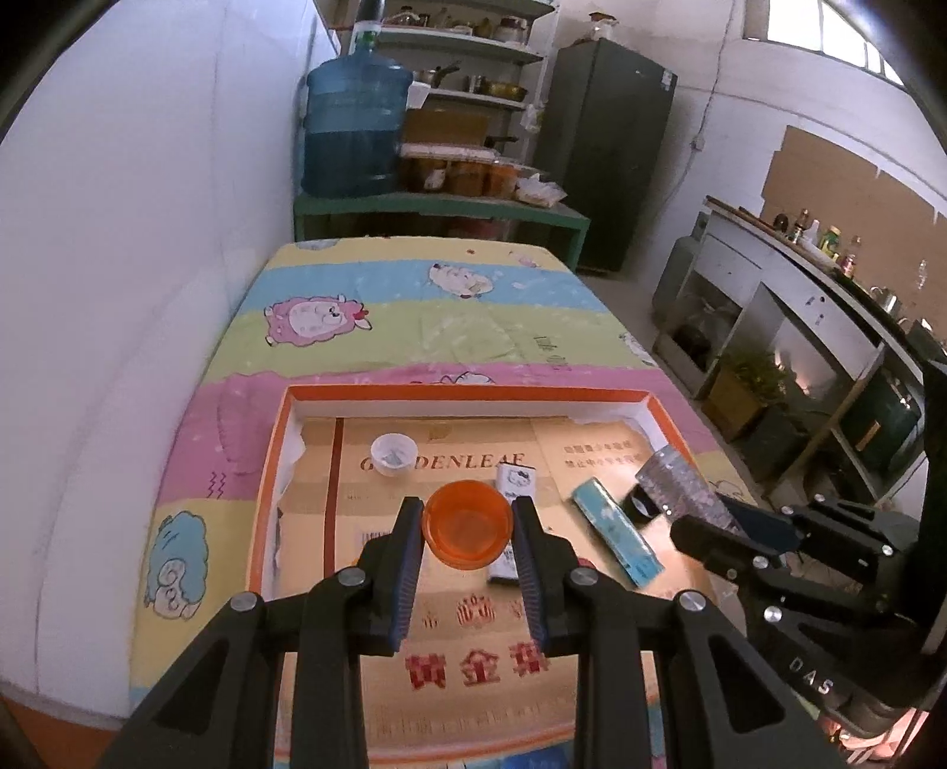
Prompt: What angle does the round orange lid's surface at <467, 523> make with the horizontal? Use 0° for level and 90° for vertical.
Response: 24 degrees

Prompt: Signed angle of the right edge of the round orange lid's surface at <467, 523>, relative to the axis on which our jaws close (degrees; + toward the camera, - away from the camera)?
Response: -8

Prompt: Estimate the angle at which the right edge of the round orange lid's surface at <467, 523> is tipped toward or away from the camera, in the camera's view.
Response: away by 8 degrees

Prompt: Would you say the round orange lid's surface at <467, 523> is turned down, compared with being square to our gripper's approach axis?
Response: no

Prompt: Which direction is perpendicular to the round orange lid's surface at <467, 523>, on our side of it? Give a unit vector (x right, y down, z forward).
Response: x=0.16, y=-0.44, z=-0.89

